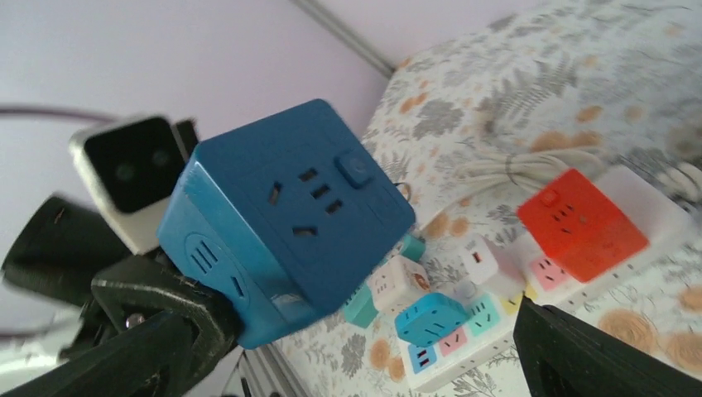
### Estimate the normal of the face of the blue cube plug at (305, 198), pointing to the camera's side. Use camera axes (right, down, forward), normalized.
x=0.45, y=-0.38, z=-0.81

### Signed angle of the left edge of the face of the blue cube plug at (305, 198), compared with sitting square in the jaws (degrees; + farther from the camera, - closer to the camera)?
-29

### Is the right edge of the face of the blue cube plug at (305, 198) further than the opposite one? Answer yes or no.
yes

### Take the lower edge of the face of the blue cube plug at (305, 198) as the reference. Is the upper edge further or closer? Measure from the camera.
further

